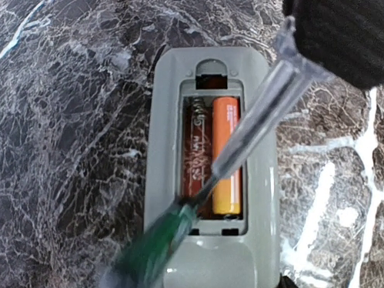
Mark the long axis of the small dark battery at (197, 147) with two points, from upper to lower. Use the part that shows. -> (200, 98) and (194, 197)
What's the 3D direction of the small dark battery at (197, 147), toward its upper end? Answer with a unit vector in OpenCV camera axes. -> [0.07, -0.95, 0.31]
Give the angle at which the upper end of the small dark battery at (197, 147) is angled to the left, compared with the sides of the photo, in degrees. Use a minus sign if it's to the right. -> -4
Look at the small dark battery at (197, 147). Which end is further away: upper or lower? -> The upper end.
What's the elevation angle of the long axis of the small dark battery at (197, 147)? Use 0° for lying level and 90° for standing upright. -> 1 deg.
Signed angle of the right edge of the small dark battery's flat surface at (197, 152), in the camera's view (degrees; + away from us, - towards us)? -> -3
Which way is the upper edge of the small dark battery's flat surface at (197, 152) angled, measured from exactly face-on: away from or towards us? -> Away from us.
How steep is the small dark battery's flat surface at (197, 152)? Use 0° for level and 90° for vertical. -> 4 deg.
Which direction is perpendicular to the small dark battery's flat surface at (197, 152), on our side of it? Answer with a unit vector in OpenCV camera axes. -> [-0.07, -0.32, -0.95]
